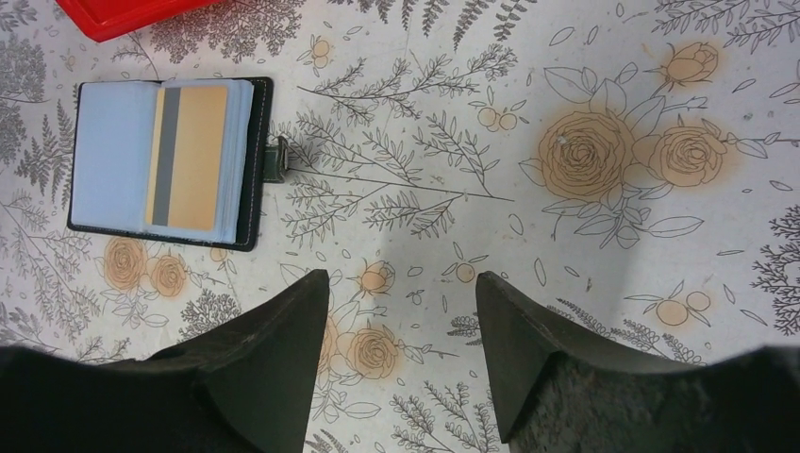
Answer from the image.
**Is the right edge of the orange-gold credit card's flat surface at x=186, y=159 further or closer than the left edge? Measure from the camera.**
Closer

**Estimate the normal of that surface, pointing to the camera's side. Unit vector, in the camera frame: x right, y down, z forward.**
(-0.31, -0.04, -0.95)

